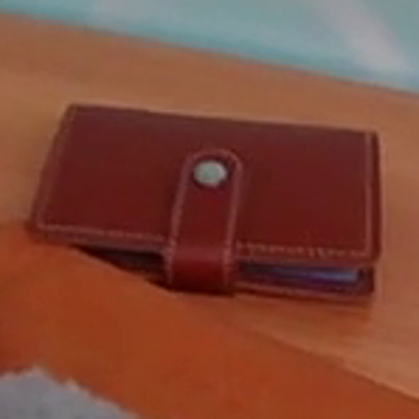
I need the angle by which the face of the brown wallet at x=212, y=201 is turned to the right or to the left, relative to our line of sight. 2 deg to the right
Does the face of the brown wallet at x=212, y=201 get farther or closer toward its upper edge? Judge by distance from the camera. Farther
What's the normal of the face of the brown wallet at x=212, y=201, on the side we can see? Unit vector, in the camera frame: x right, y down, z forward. [0.02, -0.78, -0.63]
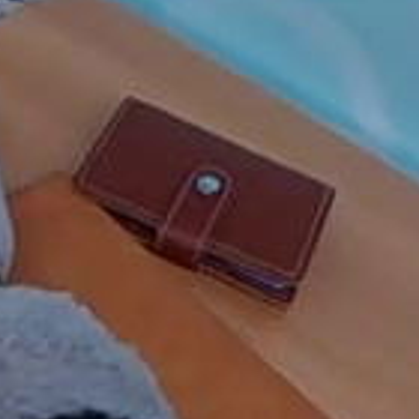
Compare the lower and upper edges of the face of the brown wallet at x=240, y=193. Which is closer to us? The lower edge
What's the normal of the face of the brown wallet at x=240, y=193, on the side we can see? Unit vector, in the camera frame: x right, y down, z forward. [0.26, -0.69, -0.67]
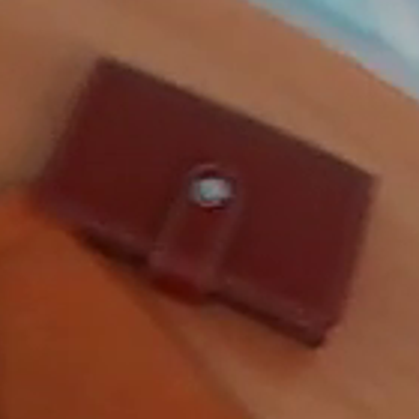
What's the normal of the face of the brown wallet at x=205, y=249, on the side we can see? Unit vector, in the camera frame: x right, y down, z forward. [0.23, -0.56, -0.79]
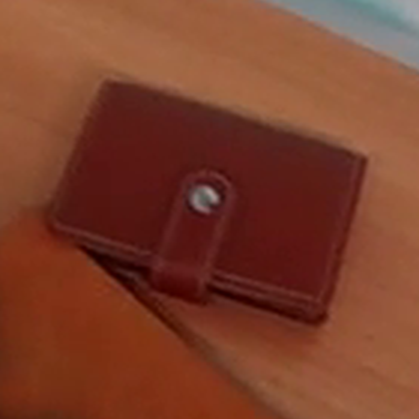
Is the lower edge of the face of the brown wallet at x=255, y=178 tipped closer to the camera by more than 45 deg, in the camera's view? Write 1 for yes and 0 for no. 0
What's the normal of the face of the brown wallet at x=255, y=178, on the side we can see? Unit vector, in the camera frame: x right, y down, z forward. [0.07, -0.54, -0.84]
